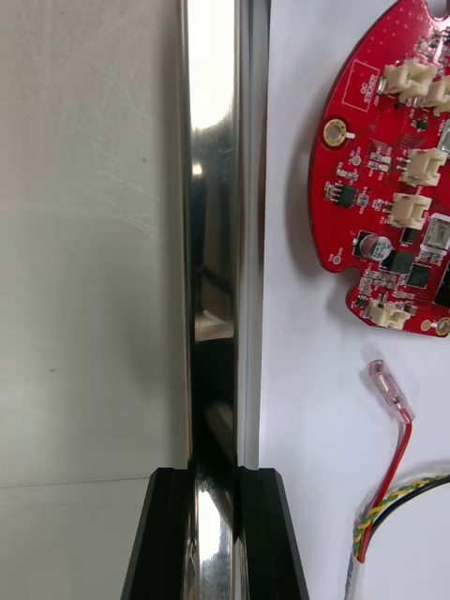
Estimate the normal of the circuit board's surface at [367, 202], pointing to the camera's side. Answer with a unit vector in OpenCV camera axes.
x=0.11, y=0.27, z=-0.96
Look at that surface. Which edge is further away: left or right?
The right edge
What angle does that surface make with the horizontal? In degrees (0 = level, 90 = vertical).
1°
